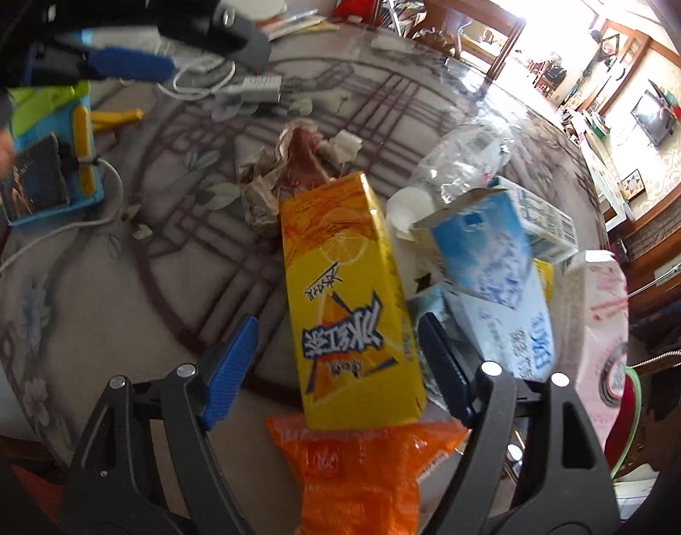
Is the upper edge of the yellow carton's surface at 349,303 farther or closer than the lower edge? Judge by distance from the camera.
farther
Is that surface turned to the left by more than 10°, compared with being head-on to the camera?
yes
